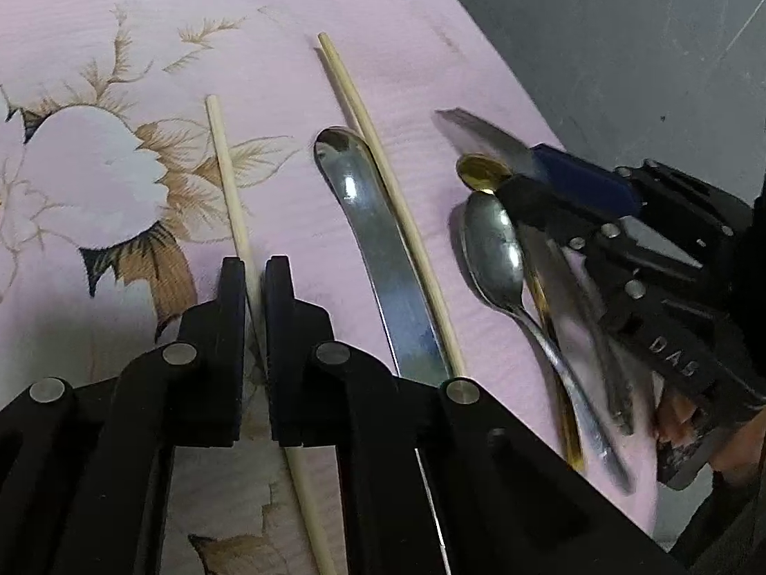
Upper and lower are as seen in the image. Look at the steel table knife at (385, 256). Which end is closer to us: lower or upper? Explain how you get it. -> Ends: upper (334, 125); lower (428, 389)
Axis, lower to upper (right, down, forward): [-0.33, -0.94, 0.12]
Result: Lower.
